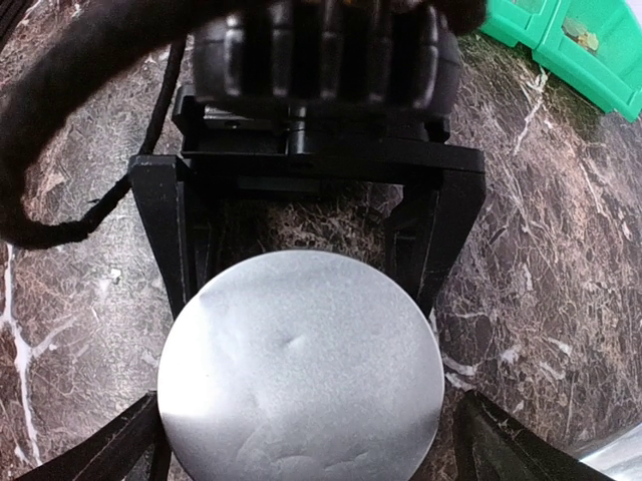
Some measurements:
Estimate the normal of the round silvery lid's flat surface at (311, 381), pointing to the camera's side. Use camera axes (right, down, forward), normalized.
x=0.11, y=-0.32, z=-0.94
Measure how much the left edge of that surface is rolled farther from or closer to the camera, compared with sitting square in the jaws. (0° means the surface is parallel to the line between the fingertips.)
Closer to the camera by 6°.
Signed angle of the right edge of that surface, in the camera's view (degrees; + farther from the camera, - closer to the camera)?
5
